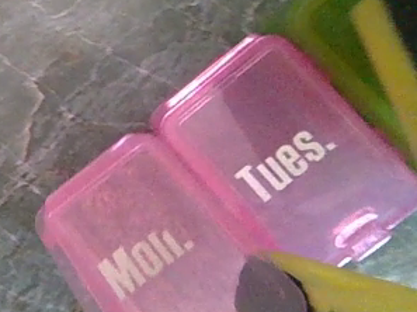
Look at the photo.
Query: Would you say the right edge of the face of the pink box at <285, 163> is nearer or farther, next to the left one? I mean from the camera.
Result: Farther
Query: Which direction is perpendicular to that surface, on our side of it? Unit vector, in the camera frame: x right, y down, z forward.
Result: [0.22, 0.09, -0.97]
